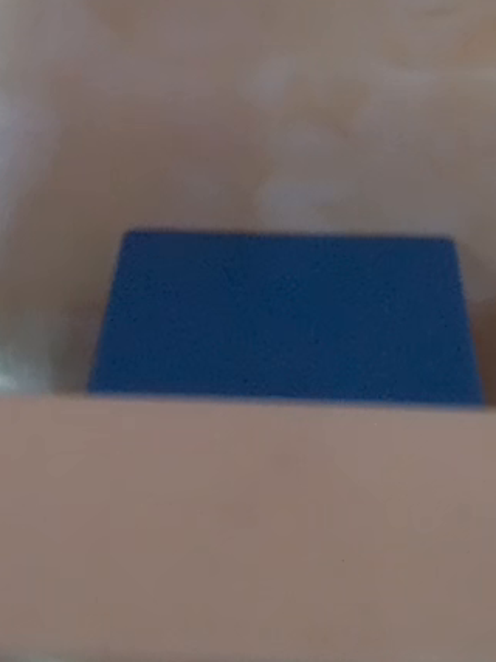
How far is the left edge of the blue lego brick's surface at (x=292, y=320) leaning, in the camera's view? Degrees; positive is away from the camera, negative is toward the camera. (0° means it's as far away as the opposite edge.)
-4
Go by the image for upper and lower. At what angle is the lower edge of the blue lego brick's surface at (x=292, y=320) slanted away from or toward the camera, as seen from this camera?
42 deg toward the camera
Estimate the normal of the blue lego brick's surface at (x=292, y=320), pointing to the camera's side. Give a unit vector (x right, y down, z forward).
x=0.03, y=-0.66, z=-0.75
